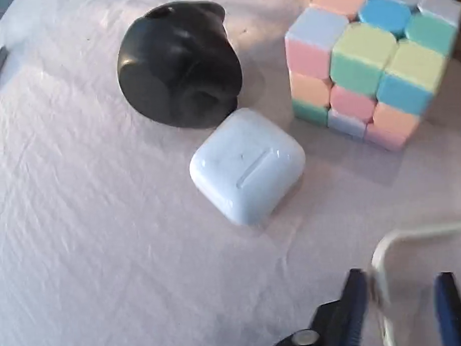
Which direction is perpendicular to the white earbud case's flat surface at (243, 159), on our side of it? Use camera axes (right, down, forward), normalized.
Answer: x=-0.27, y=-0.34, z=-0.90
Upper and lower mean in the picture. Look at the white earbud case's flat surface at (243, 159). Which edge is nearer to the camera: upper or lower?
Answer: lower
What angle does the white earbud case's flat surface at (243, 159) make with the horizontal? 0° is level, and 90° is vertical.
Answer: 1 deg
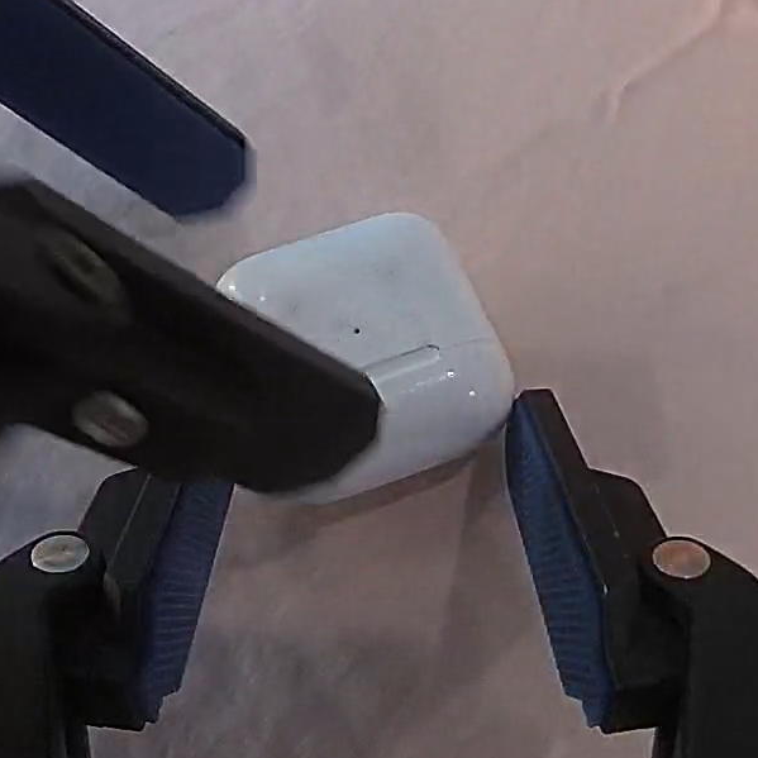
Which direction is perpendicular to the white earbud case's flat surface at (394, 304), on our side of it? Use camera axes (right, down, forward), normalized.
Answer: x=0.02, y=-0.25, z=-0.97
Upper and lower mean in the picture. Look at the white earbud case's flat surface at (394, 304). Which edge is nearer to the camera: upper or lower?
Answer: lower
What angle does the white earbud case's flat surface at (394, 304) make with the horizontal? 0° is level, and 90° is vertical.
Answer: 5 deg
